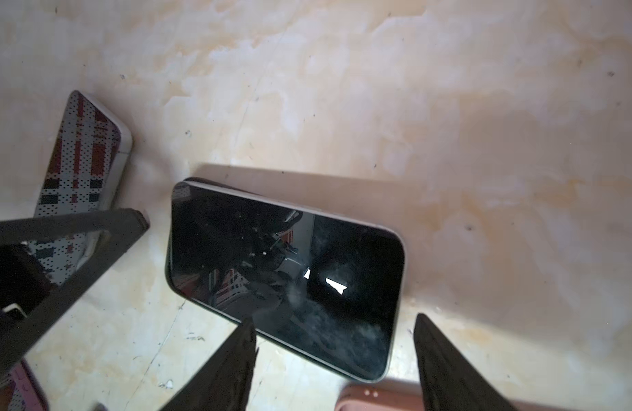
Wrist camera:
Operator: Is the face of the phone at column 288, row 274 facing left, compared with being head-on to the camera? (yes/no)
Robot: Yes.
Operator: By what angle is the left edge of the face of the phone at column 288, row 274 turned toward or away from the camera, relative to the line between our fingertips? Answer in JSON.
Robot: {"direction": "away", "degrees": 18}
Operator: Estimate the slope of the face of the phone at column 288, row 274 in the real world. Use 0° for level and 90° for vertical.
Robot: 3°.
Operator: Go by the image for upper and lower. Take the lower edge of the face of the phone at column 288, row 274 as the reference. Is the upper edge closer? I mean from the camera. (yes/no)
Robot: Yes.
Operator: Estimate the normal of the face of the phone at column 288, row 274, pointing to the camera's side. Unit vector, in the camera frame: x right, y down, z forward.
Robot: [-0.37, 0.10, -0.92]
